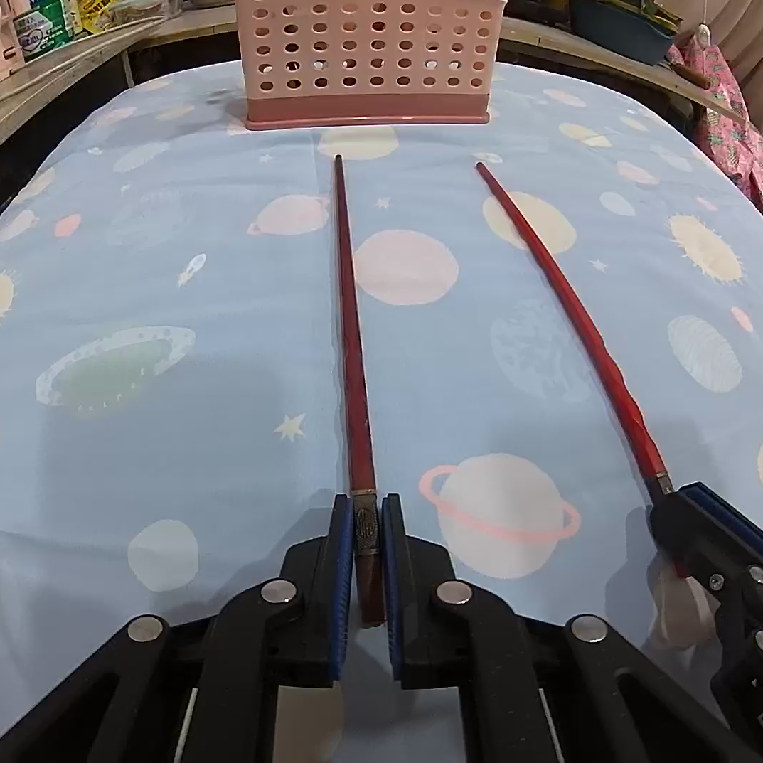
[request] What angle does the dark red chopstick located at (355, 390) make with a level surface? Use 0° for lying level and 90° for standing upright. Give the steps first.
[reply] Ends: lower (374, 625); upper (338, 155)
Axis, upper to lower (right, down, forward): x=0.10, y=0.83, z=-0.56
Up: x=0.05, y=-0.54, z=-0.84
Result: 1 deg
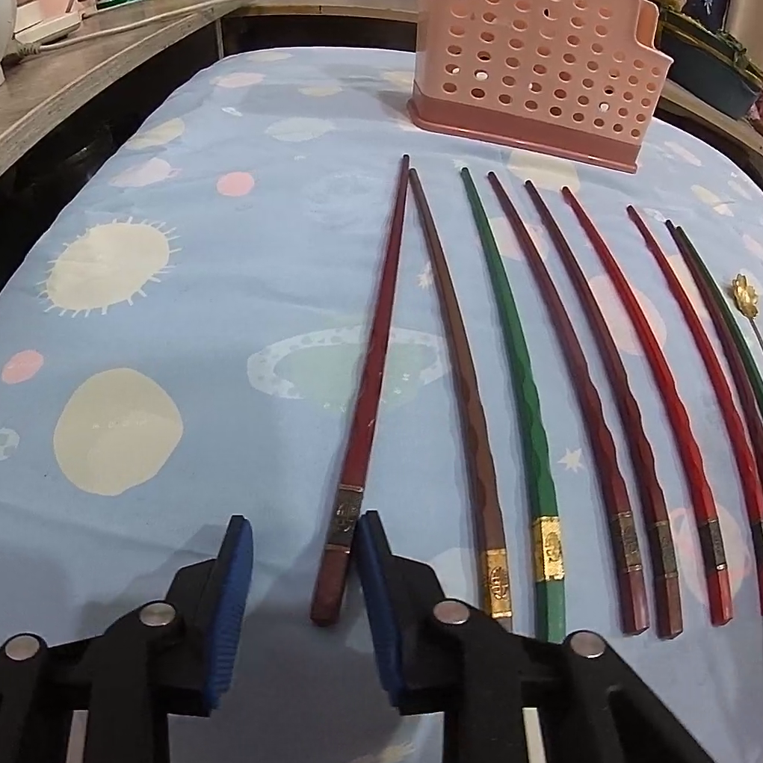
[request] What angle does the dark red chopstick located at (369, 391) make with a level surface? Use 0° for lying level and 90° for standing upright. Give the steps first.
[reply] Ends: upper (406, 155); lower (320, 626)
Axis, lower to upper (right, down, forward): x=0.13, y=-0.80, z=0.58
Up: x=0.11, y=-0.57, z=-0.82
Result: 0 deg
